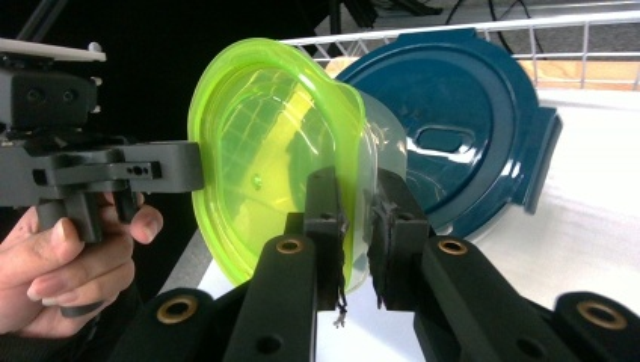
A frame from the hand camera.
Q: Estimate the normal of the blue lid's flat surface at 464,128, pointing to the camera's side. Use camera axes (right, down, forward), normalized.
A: (-0.56, -0.39, -0.73)
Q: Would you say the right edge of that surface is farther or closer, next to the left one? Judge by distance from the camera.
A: closer
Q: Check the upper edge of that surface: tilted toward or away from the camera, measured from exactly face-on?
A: away
